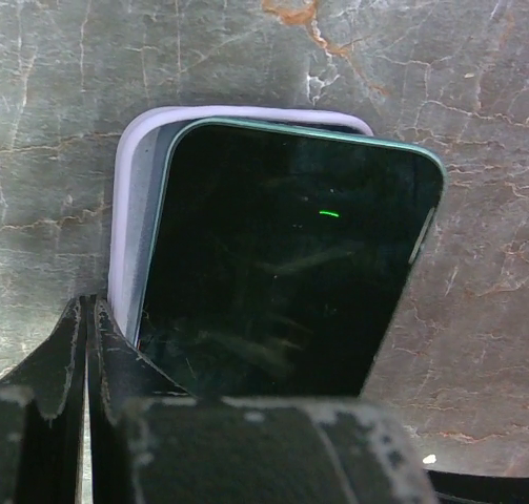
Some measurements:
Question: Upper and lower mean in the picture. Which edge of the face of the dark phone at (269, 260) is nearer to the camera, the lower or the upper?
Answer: the upper edge

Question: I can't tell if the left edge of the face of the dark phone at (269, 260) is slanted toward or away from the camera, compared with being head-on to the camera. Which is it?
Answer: toward the camera

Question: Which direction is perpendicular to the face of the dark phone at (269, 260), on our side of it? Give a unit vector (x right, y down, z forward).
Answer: [0.42, 0.39, -0.82]

